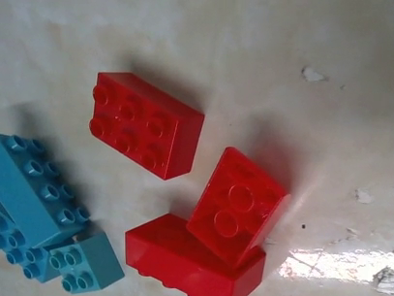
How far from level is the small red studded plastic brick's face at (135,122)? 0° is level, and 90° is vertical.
1 degree.
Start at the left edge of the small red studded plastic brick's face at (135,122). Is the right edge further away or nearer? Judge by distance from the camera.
Nearer.
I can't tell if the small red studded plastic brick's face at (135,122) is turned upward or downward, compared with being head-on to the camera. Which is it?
Down.
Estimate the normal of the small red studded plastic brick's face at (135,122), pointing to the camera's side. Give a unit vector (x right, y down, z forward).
[-0.61, 0.16, -0.78]
